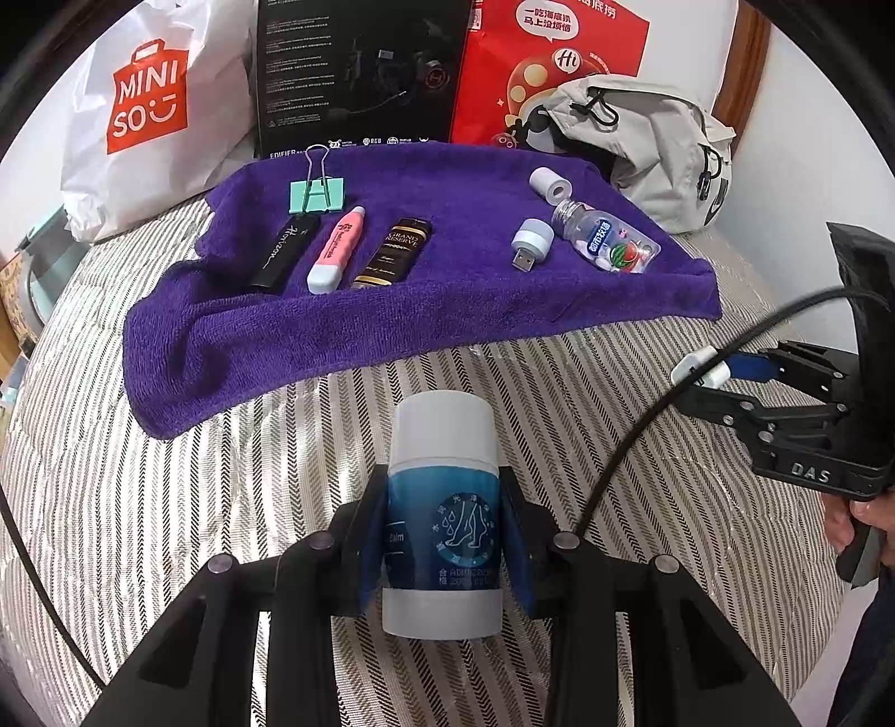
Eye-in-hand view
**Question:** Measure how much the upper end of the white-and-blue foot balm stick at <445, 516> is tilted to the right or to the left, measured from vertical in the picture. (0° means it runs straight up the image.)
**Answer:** left by 3 degrees

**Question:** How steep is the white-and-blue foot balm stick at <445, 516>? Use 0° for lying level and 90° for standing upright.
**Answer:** 8 degrees

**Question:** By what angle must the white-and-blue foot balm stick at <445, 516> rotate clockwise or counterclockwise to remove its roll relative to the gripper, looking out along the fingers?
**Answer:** turn it CW by 4 degrees

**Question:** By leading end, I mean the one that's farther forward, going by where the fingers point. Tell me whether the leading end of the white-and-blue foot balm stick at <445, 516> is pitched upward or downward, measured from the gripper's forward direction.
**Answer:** up

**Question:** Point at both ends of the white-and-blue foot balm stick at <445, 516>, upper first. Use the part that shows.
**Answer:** <439, 391> and <451, 639>

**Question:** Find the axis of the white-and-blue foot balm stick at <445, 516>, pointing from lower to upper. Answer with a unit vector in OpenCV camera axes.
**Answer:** x=-0.05, y=-0.87, z=0.49

